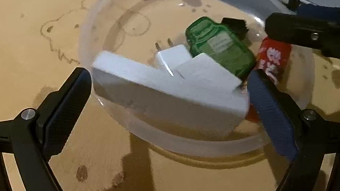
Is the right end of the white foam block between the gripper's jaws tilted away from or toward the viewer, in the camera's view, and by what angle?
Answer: away by 2 degrees
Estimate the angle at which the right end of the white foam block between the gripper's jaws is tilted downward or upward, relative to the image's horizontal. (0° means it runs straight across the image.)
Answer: down by 18 degrees
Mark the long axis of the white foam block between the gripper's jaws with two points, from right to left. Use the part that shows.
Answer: (x=244, y=120) and (x=90, y=69)
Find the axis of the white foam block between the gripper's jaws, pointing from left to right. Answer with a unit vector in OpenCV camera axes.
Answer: [0.95, 0.32, 0.04]
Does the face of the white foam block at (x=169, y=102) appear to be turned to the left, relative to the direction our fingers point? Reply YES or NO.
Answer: YES
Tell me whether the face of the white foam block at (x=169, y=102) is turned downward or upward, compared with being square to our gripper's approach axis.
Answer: down
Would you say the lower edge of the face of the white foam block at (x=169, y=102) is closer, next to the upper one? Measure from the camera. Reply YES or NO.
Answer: NO
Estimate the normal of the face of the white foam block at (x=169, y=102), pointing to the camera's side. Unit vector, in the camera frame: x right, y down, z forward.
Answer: [-0.23, 0.77, -0.59]
